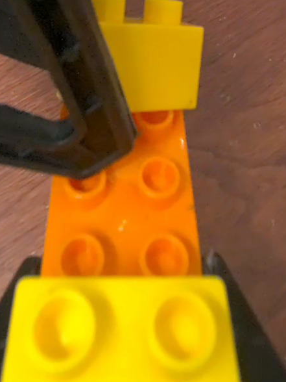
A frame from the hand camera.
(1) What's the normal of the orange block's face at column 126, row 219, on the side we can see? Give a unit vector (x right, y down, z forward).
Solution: (0.03, -0.44, -0.90)
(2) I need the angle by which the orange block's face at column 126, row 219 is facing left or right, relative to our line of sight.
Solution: 0°
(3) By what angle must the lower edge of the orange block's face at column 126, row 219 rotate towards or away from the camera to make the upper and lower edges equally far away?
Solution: turn it 23° away from the camera
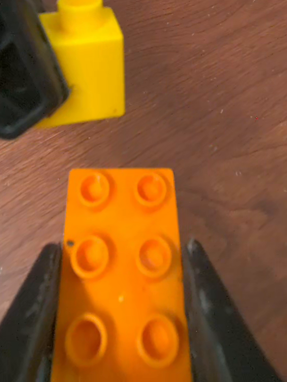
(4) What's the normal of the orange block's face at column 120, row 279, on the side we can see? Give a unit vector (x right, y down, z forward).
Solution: (0.06, -0.33, -0.94)
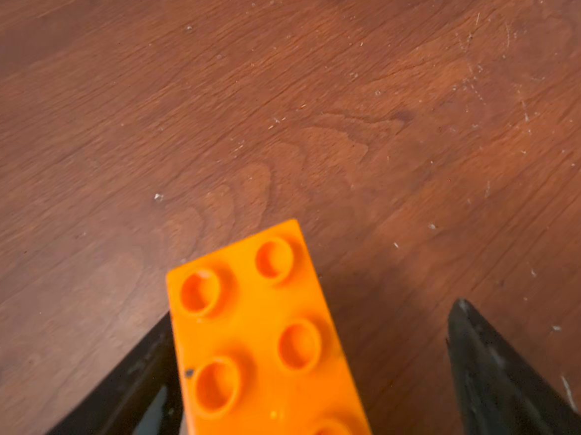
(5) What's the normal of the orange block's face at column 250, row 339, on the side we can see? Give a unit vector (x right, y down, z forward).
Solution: (-0.09, -0.28, -0.96)
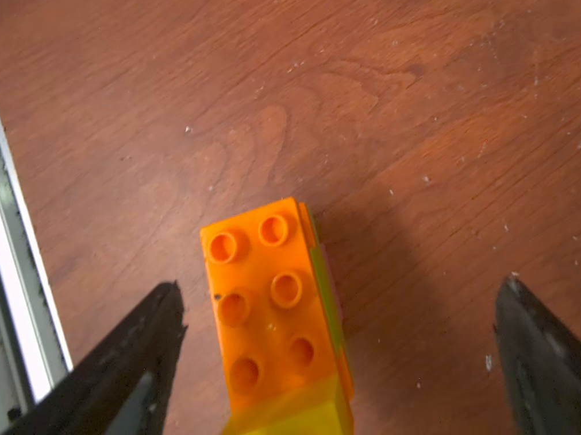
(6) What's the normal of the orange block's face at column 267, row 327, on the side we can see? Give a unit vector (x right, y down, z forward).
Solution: (-0.17, -0.05, -0.98)
